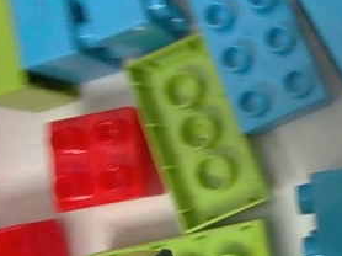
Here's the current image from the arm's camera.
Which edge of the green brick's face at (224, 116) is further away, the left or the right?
Left.
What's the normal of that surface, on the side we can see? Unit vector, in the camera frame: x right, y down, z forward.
x=-0.37, y=-0.08, z=-0.93
